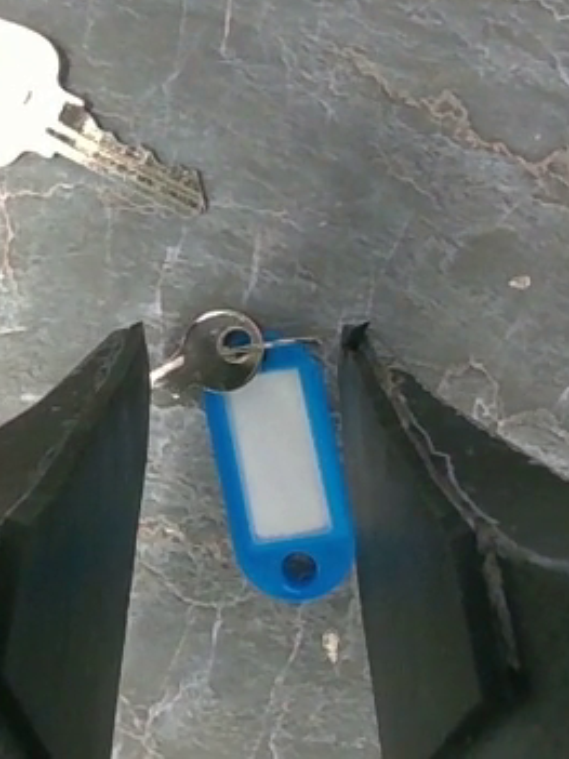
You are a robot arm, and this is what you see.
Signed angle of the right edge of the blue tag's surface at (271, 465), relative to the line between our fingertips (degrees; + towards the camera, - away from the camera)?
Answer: -1
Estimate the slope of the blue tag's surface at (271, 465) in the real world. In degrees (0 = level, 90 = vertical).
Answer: 3 deg
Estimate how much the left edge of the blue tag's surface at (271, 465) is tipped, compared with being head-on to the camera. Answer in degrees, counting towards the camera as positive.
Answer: 2
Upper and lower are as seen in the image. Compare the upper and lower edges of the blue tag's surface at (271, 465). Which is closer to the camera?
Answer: the upper edge
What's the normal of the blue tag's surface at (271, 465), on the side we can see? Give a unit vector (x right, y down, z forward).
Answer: (0.04, 0.12, -0.99)
